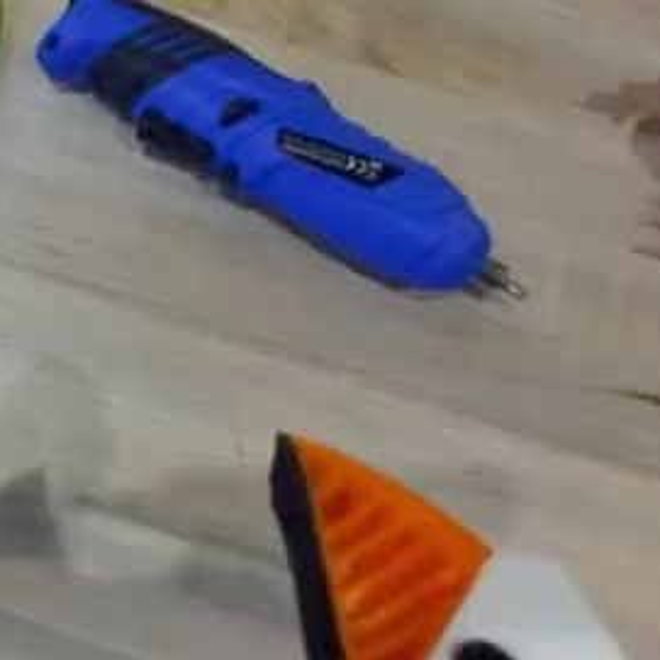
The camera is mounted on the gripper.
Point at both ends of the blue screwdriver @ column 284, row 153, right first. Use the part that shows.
column 519, row 300 and column 56, row 11

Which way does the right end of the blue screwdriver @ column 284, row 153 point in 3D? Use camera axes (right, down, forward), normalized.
(0.82, 0.56, 0.09)

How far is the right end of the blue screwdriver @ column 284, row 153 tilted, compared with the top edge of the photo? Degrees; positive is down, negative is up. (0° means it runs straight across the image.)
32

